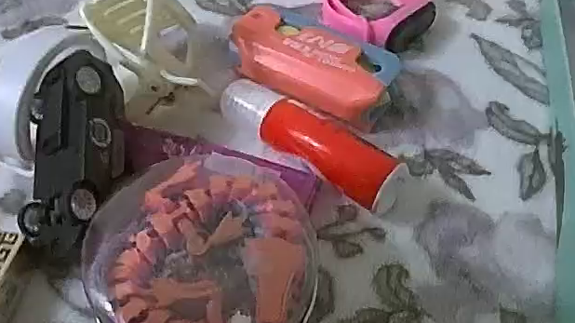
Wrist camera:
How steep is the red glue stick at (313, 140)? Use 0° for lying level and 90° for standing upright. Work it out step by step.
Ends: right (398, 195); left (225, 90)
Axis, left to right (right, down, forward): (0.75, 0.48, -0.46)
Up: (0.02, -0.64, -0.77)
Result: 4°

